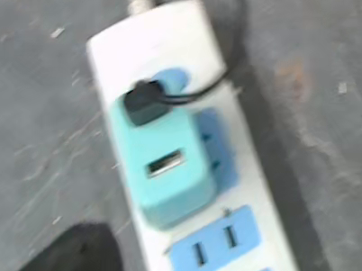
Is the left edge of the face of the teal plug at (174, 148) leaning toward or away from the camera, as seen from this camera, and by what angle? Away by 5°.
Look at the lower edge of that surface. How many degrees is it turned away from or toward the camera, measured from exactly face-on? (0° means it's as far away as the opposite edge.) 0°.
